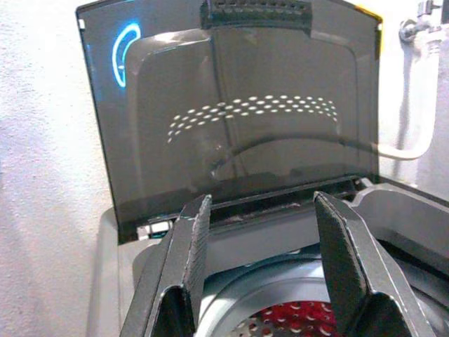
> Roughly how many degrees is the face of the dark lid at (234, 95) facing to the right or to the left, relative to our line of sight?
right by 23 degrees
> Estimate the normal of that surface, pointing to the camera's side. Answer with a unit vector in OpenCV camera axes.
[0.35, 0.25, -0.90]
